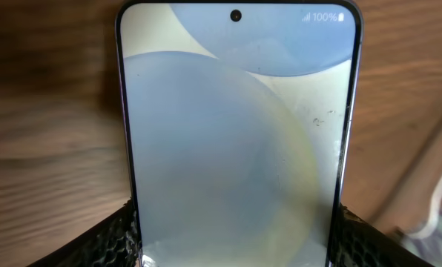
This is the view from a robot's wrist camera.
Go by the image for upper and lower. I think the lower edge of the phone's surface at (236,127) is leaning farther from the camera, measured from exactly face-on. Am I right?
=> Yep.
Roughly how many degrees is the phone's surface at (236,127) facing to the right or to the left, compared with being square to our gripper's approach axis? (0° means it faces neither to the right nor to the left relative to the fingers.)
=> 0°.
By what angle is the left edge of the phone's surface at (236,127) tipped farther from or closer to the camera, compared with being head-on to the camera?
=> Farther by 1°.
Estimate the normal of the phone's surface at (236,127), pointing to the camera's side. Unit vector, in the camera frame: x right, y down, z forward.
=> x=-0.08, y=0.26, z=-0.96
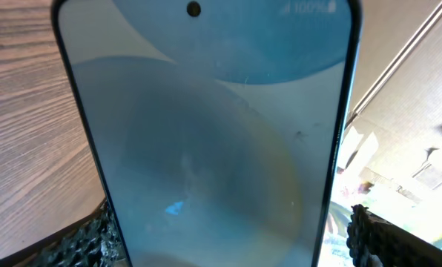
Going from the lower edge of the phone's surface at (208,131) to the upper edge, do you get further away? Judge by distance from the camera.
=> Nope.
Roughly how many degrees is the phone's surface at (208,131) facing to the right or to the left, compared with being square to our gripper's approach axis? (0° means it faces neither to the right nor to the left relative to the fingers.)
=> Left by 3°.
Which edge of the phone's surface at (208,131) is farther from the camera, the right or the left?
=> Left.
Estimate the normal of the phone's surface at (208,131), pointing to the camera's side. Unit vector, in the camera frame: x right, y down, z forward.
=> x=-0.11, y=0.44, z=-0.89
